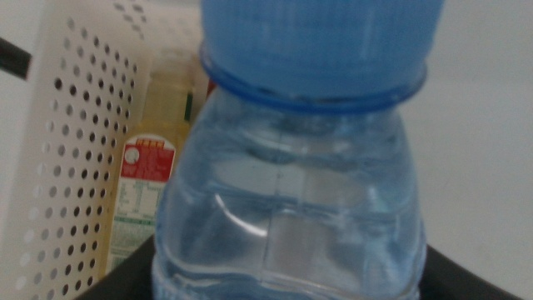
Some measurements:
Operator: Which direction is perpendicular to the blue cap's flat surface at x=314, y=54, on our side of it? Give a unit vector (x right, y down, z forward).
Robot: [0.37, 0.32, -0.87]
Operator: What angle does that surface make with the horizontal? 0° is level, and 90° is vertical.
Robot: 42°.
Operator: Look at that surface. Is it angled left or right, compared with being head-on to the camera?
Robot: Right.
